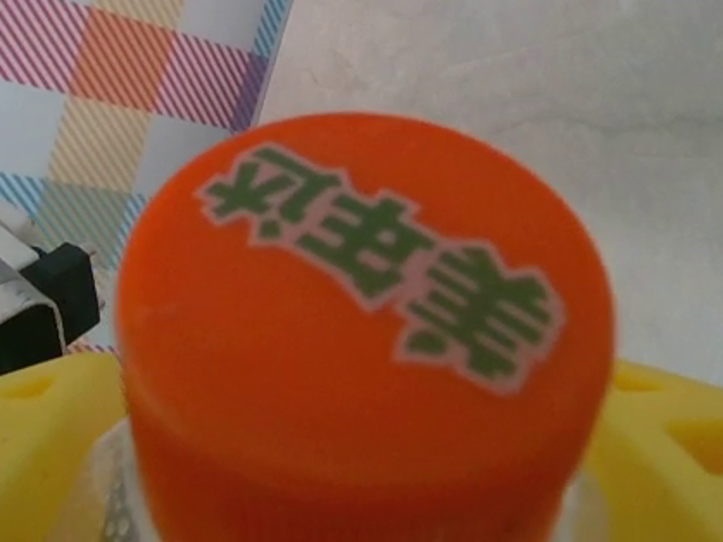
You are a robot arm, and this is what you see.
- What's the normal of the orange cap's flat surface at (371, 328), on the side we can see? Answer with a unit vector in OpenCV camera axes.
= (0.04, -0.55, -0.83)
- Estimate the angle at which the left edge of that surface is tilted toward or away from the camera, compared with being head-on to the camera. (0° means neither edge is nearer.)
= Toward the camera by 3 deg.
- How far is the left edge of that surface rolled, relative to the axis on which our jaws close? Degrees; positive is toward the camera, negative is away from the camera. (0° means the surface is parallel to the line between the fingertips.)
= 0
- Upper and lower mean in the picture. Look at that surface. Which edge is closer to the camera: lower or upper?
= The lower edge.
